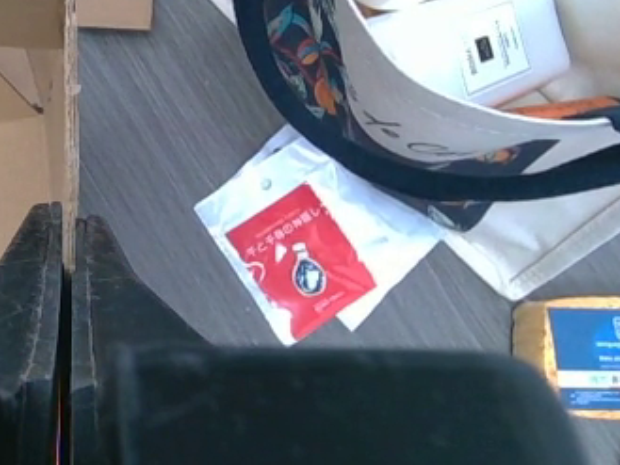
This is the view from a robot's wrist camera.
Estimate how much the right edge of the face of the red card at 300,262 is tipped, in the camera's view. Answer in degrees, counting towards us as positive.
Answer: -17
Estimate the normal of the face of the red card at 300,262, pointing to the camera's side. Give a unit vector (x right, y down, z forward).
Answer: x=0.31, y=-0.09, z=-0.95
